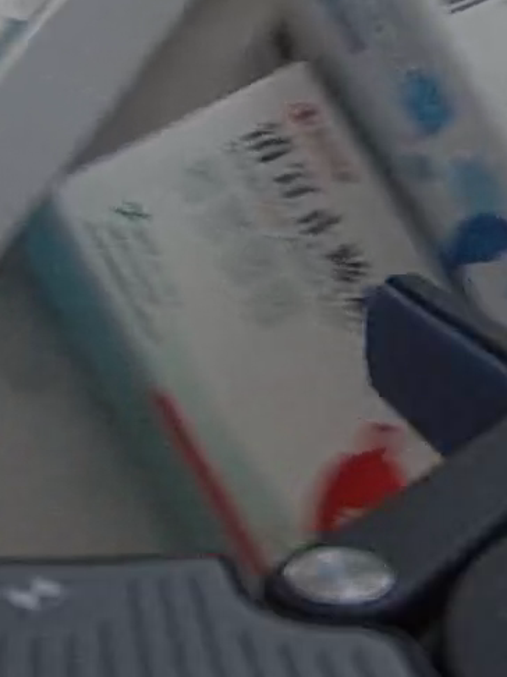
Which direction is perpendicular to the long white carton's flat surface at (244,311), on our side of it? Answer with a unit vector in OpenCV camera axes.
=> [0.25, -0.21, -0.95]
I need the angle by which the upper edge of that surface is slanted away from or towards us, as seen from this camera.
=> 14° away
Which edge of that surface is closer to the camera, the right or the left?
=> Left
